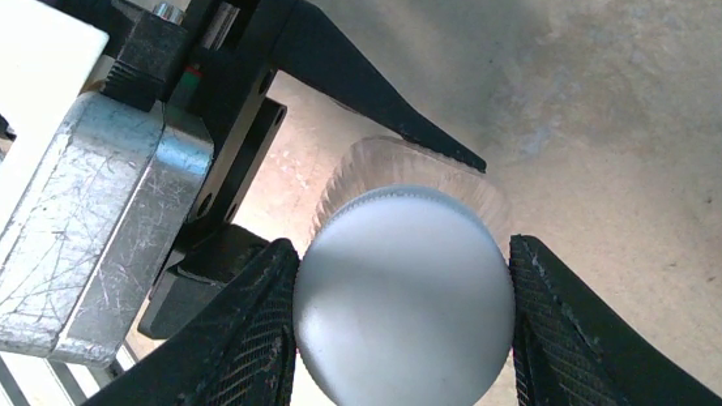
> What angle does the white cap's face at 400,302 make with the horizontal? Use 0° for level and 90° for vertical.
7°
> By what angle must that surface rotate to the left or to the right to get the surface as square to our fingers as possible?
turn it left by 2°
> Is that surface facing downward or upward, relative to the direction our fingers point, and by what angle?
up by 41°
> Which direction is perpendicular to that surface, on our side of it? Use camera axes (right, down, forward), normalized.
x=-0.07, y=-0.01, z=-1.00
